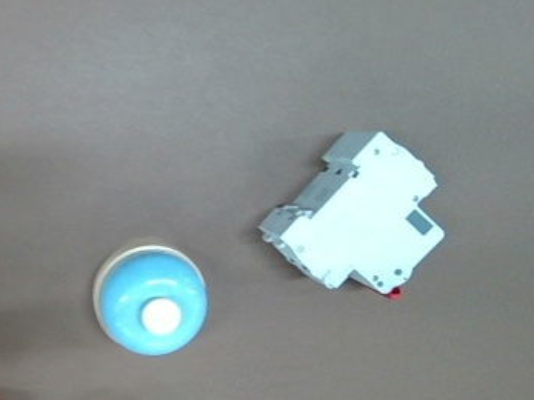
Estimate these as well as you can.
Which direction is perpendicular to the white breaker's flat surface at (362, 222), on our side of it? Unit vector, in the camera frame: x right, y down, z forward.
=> (0.34, 0.12, -0.93)
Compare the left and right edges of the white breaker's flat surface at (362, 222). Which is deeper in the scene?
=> right
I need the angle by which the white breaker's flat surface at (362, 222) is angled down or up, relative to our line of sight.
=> down by 10°
